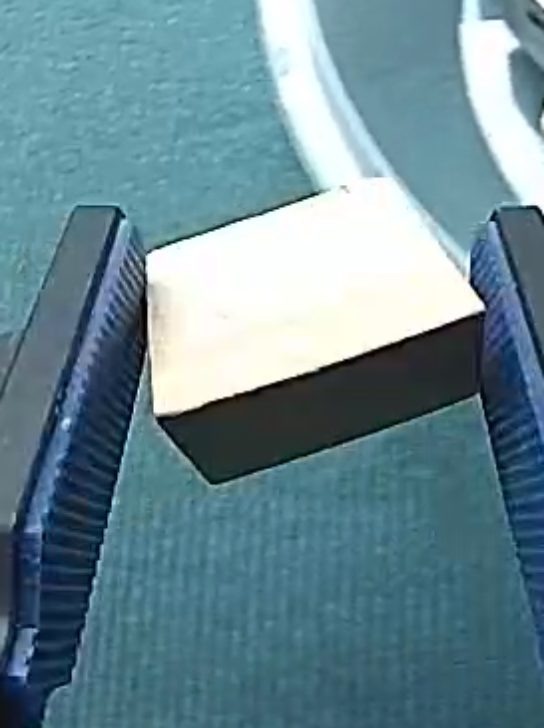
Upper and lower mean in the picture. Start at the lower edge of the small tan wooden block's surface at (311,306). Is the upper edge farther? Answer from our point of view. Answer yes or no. Yes.
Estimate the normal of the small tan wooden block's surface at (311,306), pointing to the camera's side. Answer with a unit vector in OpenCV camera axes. x=-0.15, y=-0.69, z=-0.71
